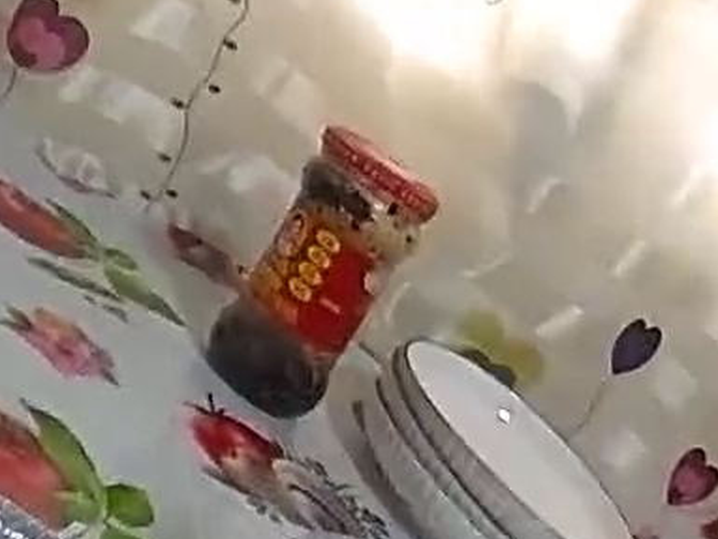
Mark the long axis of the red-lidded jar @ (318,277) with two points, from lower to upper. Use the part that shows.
(246,399) and (384,153)
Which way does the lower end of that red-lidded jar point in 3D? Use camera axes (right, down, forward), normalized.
(-0.53, 0.82, 0.20)
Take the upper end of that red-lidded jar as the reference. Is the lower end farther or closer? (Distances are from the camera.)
Farther
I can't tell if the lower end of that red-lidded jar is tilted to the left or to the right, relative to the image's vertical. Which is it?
Left
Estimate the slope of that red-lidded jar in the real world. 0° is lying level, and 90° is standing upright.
88 degrees
